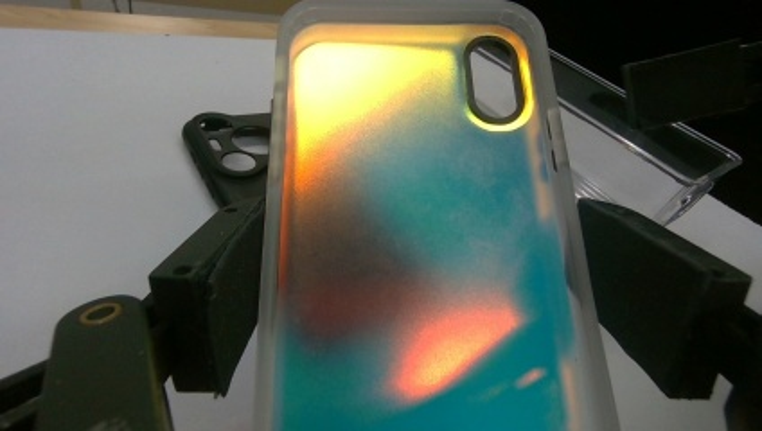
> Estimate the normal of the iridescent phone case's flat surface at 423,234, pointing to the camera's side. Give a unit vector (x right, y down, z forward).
[-0.01, -0.23, -0.97]
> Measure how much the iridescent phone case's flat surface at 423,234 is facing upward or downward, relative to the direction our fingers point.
up by 31°
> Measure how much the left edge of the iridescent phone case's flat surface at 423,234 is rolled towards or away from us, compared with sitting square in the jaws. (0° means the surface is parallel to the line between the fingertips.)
0°
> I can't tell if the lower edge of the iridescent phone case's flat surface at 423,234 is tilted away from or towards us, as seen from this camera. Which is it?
towards
